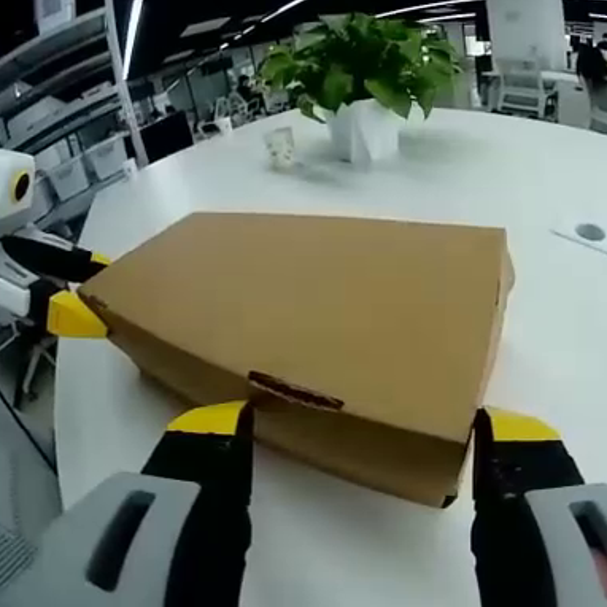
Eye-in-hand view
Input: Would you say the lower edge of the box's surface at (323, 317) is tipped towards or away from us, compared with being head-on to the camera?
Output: Towards
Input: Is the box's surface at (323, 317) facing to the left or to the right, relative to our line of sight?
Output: Left
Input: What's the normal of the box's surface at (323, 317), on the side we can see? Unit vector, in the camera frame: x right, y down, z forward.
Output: x=-0.23, y=-0.78, z=-0.58
